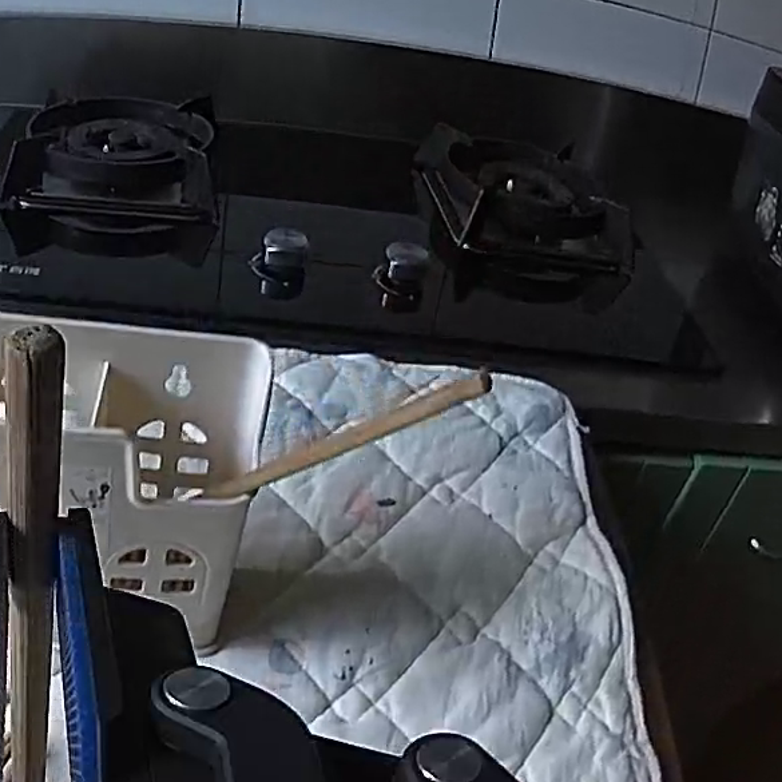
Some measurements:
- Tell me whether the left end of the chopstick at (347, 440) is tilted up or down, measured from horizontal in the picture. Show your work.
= Ends: left (202, 499); right (489, 376)
Result: down
